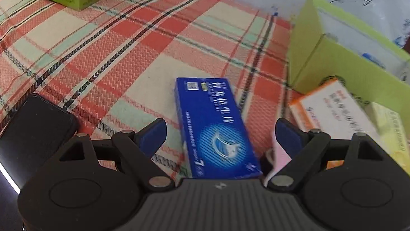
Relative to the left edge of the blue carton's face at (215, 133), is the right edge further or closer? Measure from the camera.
further
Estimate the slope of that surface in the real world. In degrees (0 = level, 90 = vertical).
2 degrees
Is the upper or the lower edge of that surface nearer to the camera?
the lower edge
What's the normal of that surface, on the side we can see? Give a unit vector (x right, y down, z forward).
(0.18, -0.57, -0.80)
